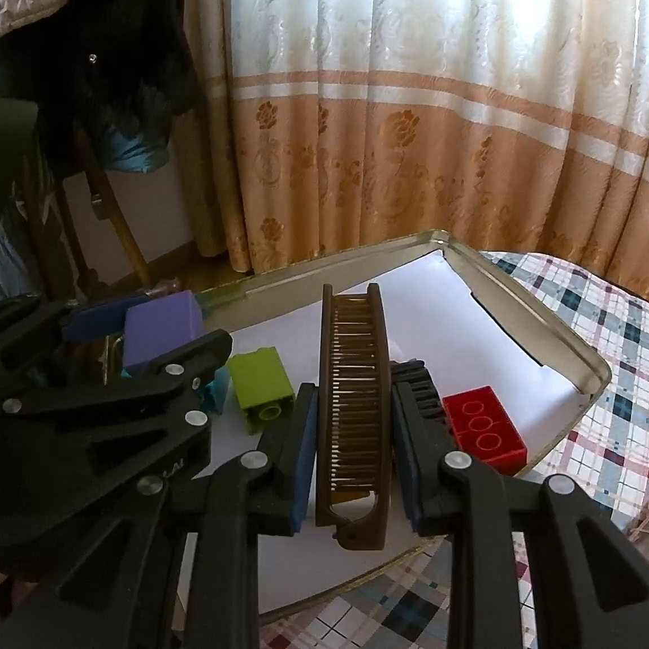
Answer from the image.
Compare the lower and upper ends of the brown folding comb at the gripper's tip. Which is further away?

upper

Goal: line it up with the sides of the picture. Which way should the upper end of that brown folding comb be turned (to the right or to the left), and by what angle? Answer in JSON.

{"turn": "left", "degrees": 1}

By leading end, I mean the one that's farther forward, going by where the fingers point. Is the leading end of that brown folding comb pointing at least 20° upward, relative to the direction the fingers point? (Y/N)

Y

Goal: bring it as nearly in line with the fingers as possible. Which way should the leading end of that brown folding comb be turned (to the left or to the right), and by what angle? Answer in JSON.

{"turn": "left", "degrees": 2}

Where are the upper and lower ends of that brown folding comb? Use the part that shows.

(357, 283) and (350, 549)

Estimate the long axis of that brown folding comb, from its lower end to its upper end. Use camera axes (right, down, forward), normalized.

x=0.07, y=-0.80, z=0.60

